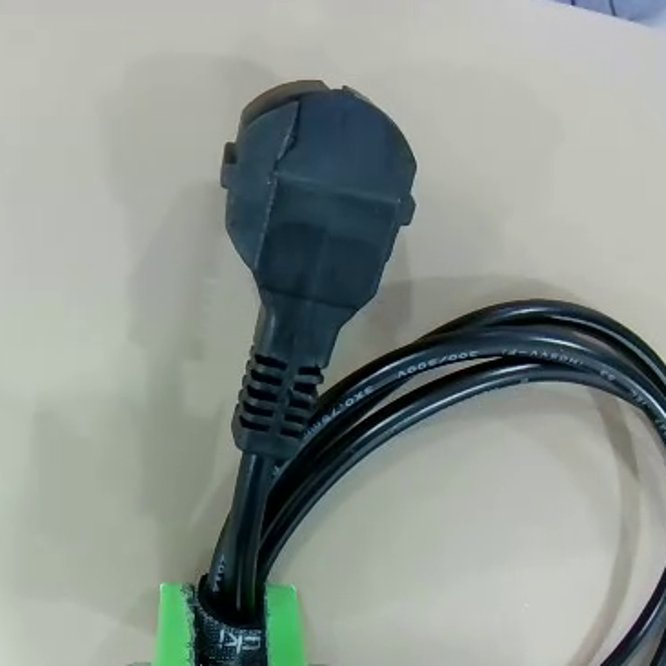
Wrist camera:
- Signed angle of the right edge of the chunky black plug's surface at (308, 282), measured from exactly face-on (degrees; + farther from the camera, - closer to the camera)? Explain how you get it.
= Normal (right, down, forward): [0.18, 0.35, -0.92]
Result: 9
